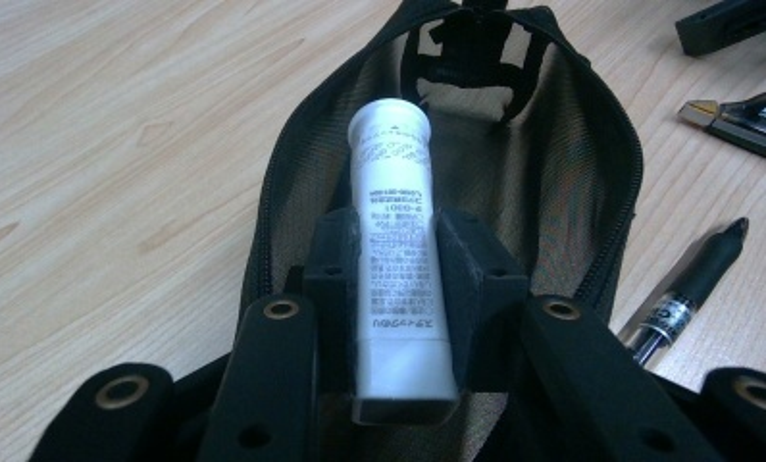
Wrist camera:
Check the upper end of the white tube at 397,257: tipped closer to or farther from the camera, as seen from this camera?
Farther
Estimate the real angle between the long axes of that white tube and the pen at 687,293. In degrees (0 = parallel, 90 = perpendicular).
49 deg
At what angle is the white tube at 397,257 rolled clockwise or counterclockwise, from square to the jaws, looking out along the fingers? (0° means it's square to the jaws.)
CCW by 2 deg
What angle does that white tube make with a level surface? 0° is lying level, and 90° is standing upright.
4 deg
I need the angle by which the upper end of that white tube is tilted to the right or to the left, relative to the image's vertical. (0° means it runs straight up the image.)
Left by 4 deg
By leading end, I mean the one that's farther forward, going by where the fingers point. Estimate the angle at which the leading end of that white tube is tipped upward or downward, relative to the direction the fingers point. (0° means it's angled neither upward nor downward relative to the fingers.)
Up by 47 deg
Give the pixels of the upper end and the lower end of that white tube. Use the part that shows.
385,99 and 409,423
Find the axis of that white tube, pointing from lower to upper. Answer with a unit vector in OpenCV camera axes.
(-0.06, -0.90, 0.43)
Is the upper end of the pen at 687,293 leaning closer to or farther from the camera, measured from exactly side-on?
Farther
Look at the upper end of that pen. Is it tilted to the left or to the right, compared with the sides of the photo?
Right
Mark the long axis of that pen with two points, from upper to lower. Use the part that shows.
746,218 and 635,361
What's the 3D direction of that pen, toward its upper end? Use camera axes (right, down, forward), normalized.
(0.72, -0.62, 0.32)
